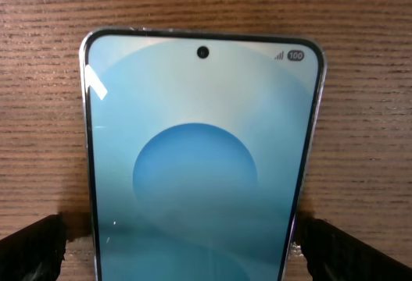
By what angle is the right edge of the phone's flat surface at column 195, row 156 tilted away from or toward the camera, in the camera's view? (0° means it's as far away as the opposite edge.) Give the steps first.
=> Normal (right, down, forward): x=0.06, y=0.28, z=-0.96
Result: 1 degree away from the camera
